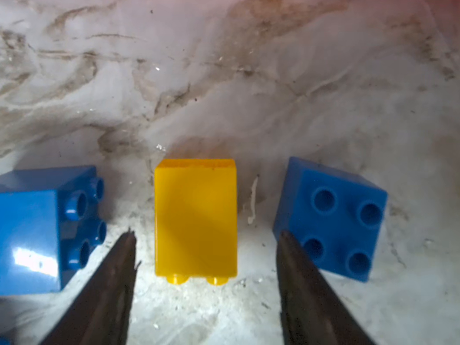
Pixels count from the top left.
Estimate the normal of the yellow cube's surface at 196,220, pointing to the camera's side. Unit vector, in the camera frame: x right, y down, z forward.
(0.03, 0.21, -0.98)

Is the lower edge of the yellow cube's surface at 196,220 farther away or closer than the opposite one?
farther away

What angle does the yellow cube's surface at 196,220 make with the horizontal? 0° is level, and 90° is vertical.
3 degrees

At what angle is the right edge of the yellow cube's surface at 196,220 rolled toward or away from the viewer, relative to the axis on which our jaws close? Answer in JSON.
{"direction": "toward", "degrees": 3}

